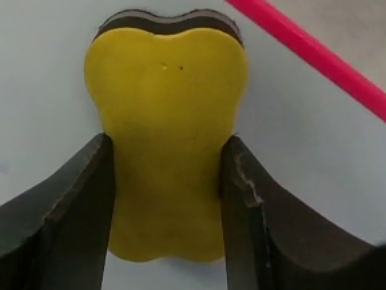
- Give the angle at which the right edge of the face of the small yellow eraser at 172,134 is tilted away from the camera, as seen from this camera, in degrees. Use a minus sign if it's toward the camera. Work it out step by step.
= Normal (right, down, forward): [-0.01, 0.52, -0.85]
Result: -3
